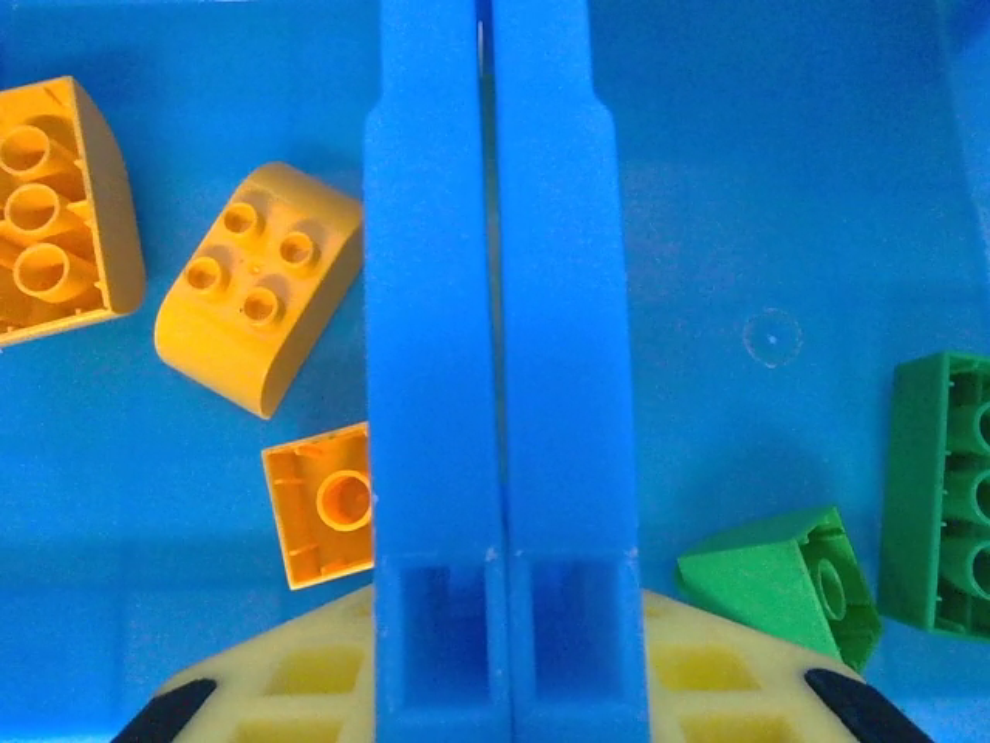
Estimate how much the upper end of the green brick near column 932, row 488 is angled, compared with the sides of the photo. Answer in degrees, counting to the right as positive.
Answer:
1
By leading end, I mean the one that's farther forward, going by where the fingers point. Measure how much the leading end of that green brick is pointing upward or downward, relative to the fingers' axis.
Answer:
53° up
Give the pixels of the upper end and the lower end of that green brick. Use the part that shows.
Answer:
column 934, row 353 and column 930, row 630
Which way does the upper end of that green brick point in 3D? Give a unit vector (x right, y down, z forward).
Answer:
[0.16, -0.96, 0.21]
